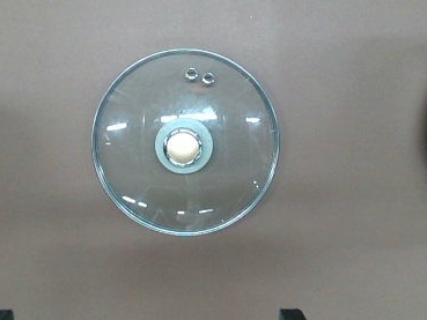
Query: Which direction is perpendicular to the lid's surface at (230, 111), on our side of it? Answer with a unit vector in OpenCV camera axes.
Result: x=0.04, y=0.13, z=-0.99
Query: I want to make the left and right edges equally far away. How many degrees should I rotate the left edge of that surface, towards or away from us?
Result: Turn it away from us by 4 deg
